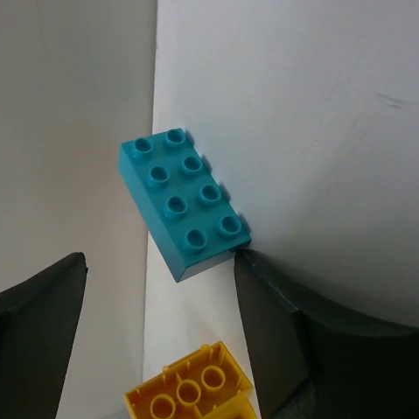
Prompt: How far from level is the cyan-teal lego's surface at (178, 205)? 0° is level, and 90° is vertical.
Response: 89 degrees.

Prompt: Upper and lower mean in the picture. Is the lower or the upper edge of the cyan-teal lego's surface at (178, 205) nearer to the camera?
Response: Lower.

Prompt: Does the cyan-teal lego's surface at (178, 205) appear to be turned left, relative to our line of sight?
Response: No.

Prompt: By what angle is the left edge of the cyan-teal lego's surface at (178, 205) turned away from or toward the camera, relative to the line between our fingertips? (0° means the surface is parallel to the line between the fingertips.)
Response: Toward by 10 degrees.

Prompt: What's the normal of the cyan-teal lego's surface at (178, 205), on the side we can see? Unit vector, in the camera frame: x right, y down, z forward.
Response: [0.25, -0.48, -0.84]

